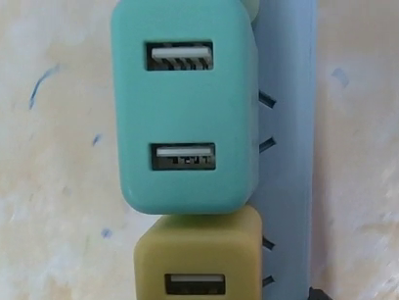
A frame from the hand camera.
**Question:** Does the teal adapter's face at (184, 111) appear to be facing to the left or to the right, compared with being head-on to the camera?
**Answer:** To the left

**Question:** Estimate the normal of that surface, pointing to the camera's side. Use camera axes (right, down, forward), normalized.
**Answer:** [-0.14, 0.00, -0.99]

